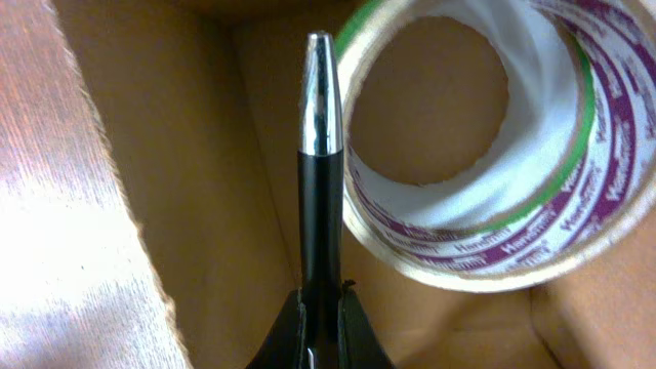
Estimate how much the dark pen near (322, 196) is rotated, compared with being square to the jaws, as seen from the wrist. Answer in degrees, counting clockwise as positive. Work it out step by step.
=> Ends: upper (323, 32); lower (321, 367)
Axis, lower to upper (right, down, forward): x=0.01, y=-0.95, z=-0.30
Fingers: x=0.00, y=-0.42, z=0.91
Result: 0
